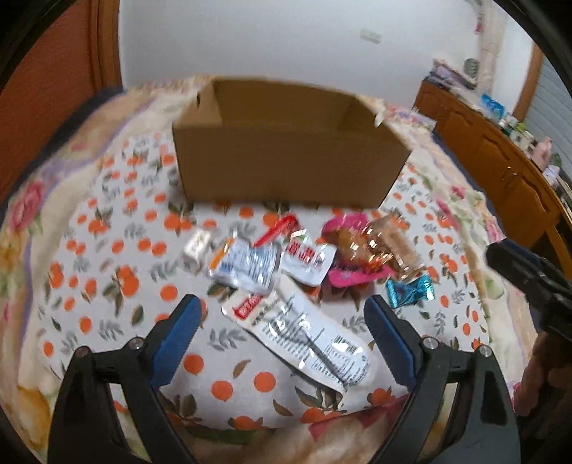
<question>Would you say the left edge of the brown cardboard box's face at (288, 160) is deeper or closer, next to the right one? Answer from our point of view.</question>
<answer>closer</answer>
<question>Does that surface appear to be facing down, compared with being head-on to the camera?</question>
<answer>yep</answer>
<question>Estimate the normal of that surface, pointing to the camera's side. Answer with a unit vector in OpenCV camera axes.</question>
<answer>(0.11, 0.82, -0.56)</answer>
